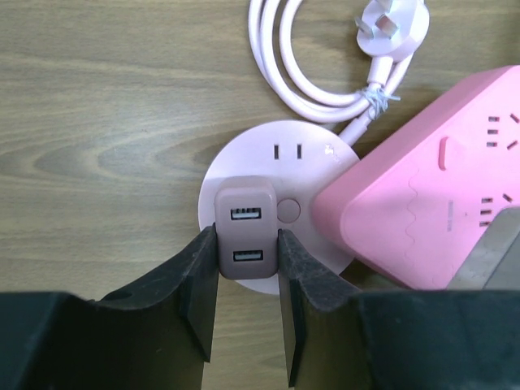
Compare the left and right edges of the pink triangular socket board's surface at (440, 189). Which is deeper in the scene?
Right.
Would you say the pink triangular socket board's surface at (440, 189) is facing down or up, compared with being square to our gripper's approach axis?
Up.
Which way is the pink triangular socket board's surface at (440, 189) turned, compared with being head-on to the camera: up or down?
Down.
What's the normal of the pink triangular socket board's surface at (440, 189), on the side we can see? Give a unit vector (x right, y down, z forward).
(0.26, 0.11, -0.96)
